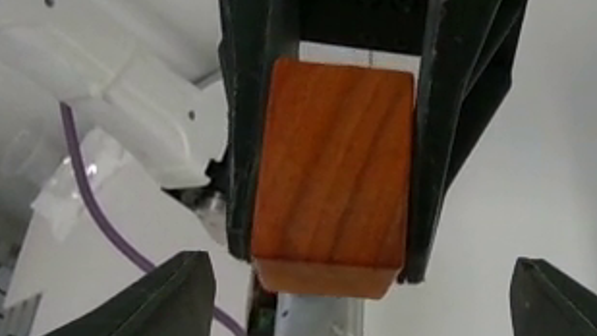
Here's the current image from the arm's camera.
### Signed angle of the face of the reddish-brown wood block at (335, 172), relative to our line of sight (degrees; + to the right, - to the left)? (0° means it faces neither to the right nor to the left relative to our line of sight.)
0

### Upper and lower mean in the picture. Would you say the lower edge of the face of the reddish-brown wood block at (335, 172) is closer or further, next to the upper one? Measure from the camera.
Closer.

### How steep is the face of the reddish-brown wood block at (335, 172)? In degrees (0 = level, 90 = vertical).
44 deg.

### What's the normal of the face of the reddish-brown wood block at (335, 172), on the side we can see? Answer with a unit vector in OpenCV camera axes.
[-0.05, -0.29, -0.96]

